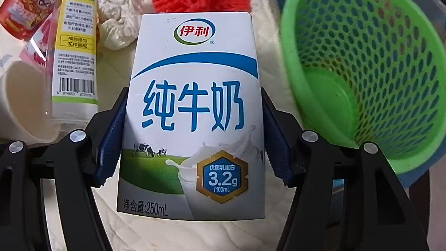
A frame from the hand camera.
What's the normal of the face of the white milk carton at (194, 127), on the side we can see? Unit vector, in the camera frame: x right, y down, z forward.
x=0.04, y=-0.16, z=-0.99
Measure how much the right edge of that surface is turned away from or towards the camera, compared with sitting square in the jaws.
5° towards the camera
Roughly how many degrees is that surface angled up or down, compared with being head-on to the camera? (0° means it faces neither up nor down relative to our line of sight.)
9° up
